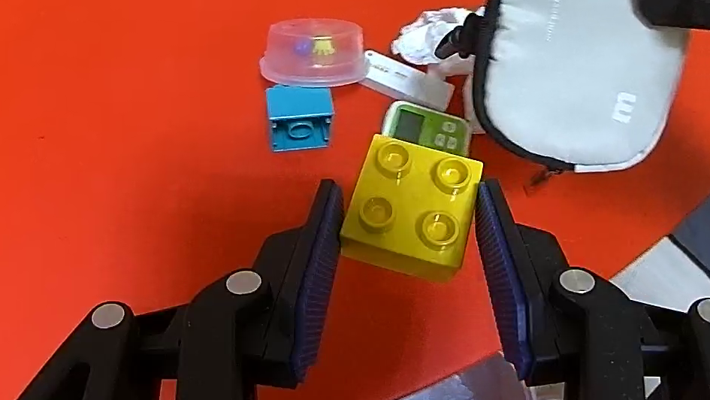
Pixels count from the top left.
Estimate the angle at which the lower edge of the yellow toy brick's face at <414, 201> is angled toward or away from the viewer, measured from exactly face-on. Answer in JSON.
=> {"direction": "toward", "degrees": 22}
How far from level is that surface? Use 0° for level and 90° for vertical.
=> 6°
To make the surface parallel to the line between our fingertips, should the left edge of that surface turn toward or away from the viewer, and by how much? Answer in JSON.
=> {"turn": "away", "degrees": 6}
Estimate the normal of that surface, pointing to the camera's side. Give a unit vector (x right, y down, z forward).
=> x=0.01, y=-0.37, z=-0.93
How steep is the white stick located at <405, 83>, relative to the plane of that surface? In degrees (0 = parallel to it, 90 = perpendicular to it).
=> 4°
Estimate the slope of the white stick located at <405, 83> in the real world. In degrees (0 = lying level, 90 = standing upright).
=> 0°
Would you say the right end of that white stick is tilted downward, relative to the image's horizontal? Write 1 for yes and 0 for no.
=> 1
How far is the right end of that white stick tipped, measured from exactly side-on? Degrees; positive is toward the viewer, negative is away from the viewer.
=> 2
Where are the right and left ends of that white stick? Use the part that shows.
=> <450, 100> and <359, 66>
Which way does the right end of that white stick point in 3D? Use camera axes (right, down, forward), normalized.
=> x=0.93, y=0.36, z=-0.05
